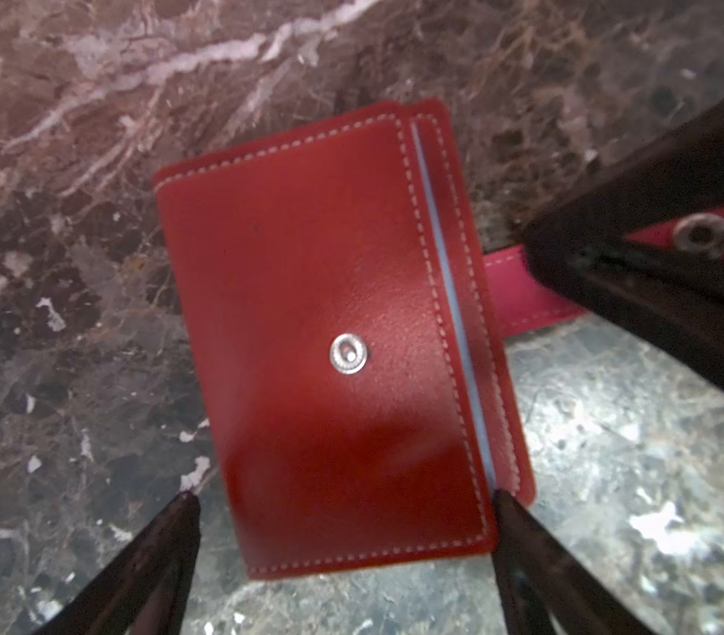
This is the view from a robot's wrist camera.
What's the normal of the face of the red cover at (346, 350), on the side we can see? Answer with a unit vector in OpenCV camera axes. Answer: [-0.07, 0.10, -0.99]
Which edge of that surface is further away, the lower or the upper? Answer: the lower edge
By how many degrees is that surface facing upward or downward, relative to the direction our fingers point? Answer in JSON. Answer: {"direction": "up", "degrees": 22}
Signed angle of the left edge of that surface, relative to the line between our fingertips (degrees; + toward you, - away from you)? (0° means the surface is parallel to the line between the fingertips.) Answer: -8
